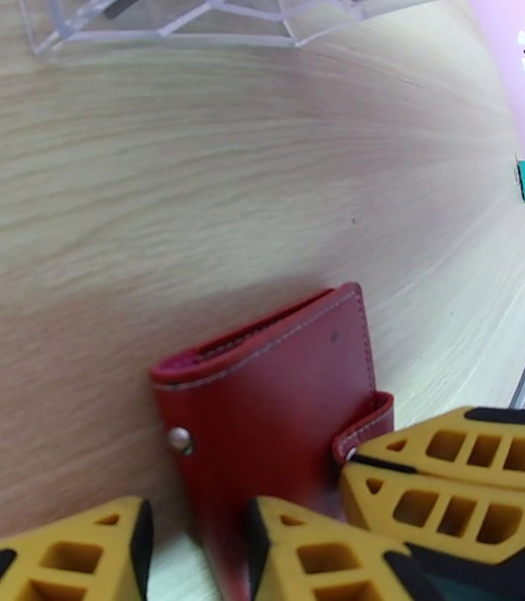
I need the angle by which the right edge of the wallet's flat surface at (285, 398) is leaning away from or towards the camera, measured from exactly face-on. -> 49 degrees away
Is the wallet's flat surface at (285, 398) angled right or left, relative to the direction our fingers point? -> right
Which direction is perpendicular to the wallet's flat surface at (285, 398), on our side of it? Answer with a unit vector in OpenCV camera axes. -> [0.71, -0.04, -0.70]
